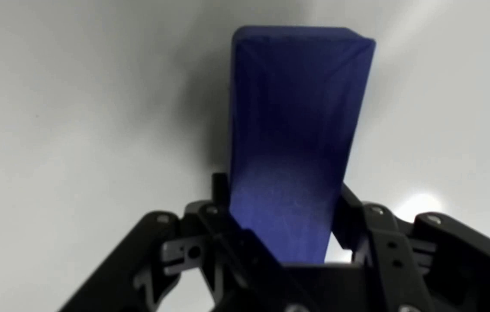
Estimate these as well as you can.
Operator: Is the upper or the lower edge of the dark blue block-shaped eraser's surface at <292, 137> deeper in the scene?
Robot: The lower edge
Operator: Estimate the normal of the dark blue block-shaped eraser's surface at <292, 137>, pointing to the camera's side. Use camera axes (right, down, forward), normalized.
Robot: x=0.05, y=0.39, z=-0.92
